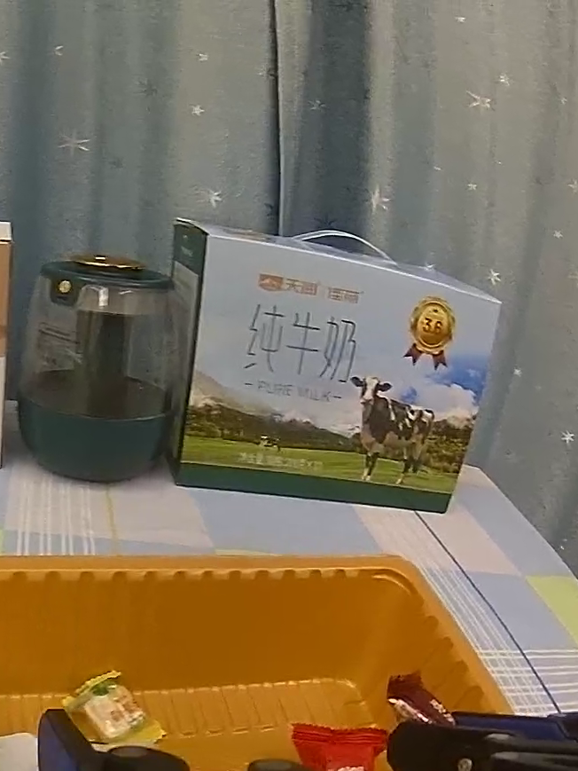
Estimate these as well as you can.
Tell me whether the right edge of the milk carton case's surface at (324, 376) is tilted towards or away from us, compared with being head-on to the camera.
Away from us.
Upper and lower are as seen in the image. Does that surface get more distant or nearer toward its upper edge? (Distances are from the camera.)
Nearer.
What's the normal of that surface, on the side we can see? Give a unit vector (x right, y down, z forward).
x=0.32, y=0.29, z=-0.90
